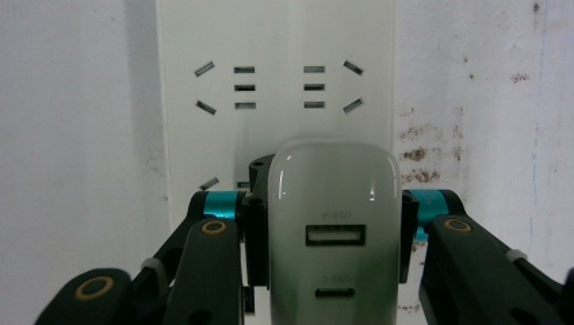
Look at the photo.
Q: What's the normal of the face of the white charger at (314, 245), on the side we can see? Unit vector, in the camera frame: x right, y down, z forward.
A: x=-0.04, y=0.02, z=-1.00
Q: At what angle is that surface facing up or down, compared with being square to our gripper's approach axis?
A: up by 17 deg
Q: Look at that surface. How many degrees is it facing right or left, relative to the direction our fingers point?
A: left by 3 deg
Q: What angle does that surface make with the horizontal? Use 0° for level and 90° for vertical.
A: 7 deg
